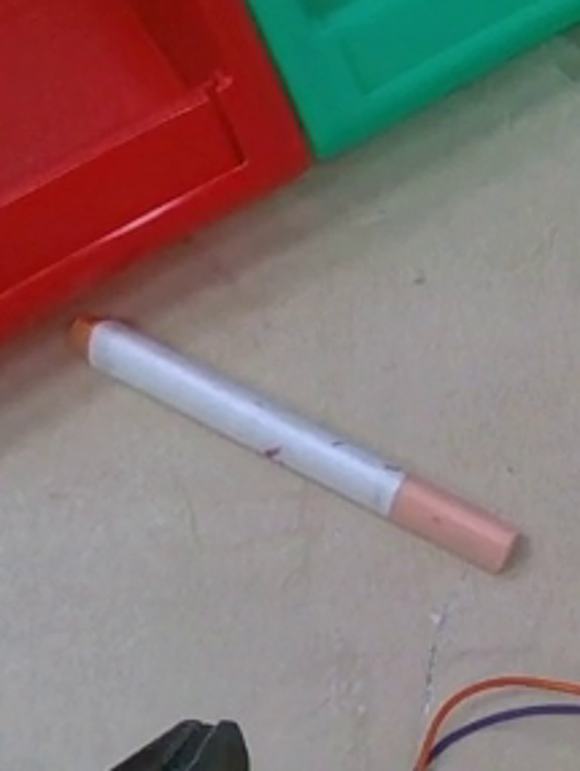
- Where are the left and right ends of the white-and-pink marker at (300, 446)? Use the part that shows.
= (71, 329) and (513, 554)
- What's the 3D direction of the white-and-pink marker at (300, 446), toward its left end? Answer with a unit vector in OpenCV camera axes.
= (-0.86, -0.43, 0.29)
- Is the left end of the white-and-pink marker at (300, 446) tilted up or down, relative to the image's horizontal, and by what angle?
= Up by 27°.
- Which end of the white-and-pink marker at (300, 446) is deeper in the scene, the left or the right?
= Left.
